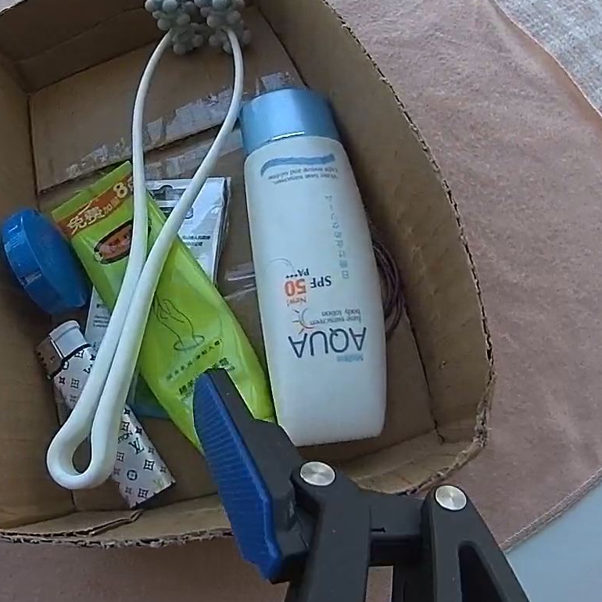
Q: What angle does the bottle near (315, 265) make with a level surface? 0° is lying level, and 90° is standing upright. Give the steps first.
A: Ends: upper (277, 90); lower (330, 442)
Axis, lower to upper (right, down, forward): (-0.12, -0.95, 0.29)
Up: (-0.02, -0.26, -0.96)
Result: 2°
